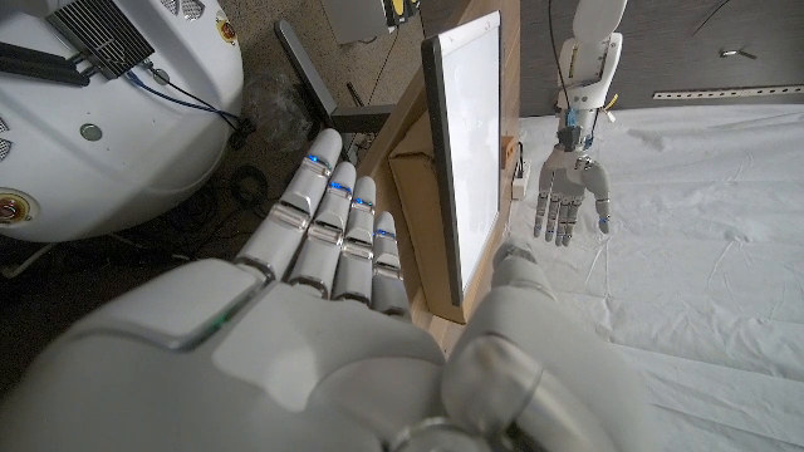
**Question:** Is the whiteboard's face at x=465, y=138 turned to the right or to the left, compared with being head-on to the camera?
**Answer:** to the right

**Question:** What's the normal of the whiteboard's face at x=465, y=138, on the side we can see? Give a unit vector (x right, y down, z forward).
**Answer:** x=0.86, y=0.13, z=-0.49

